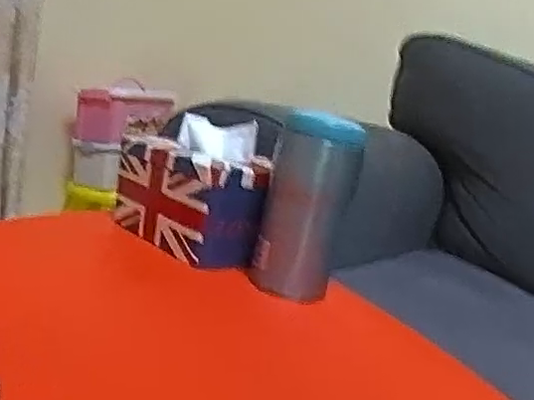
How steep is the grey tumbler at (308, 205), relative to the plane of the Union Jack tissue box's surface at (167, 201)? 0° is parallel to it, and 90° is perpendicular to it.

0°

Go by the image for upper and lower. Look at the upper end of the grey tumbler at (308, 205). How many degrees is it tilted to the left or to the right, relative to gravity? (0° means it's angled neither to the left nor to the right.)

2° to the left

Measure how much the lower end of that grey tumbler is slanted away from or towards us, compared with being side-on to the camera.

10° away from us

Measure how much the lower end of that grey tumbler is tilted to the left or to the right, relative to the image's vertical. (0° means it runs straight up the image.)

12° to the left

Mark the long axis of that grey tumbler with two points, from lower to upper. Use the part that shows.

(287, 298) and (327, 113)

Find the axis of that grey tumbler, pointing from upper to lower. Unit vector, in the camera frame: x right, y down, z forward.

x=-0.18, y=0.97, z=0.17

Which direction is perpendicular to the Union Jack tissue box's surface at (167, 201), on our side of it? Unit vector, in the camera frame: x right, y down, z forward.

x=-0.76, y=-0.03, z=-0.65

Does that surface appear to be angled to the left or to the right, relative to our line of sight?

To the left

